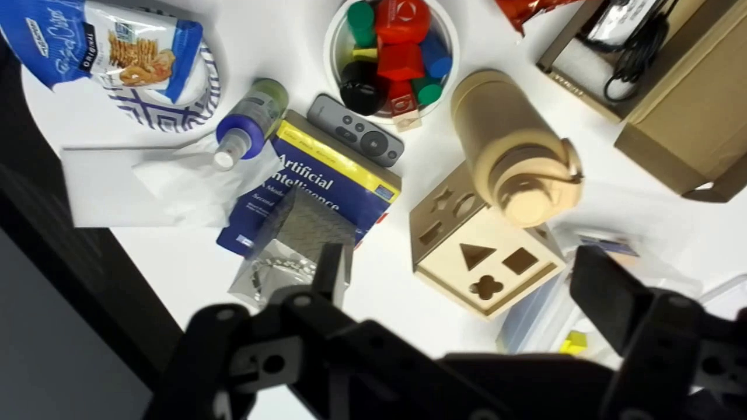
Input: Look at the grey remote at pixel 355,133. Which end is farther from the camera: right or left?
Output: Right
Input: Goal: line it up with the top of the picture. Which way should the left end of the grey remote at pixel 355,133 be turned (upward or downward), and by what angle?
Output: Turn it down by 32 degrees
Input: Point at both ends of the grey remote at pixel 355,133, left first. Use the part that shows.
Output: 311,105 and 398,159
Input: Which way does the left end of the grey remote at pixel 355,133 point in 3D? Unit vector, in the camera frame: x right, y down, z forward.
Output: [-0.84, -0.48, -0.27]
